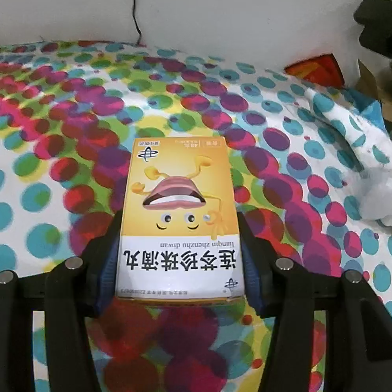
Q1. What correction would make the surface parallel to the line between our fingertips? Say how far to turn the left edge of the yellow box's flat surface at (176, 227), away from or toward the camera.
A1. Turn it 3 degrees toward the camera.

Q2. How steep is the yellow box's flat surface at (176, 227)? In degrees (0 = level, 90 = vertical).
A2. 8 degrees.

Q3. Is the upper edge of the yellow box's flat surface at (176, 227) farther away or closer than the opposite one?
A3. Farther away.

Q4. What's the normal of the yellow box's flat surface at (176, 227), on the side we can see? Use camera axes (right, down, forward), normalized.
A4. [0.00, -0.50, -0.87]

